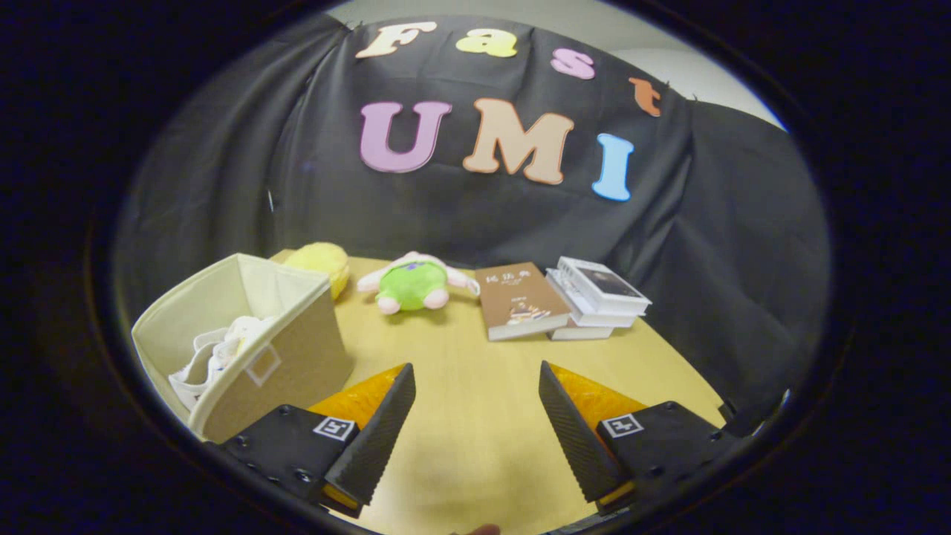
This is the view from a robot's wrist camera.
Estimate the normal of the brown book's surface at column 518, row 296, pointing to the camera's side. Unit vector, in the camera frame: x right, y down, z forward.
x=-0.11, y=-0.91, z=-0.40
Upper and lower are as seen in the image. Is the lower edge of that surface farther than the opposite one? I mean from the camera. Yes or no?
no
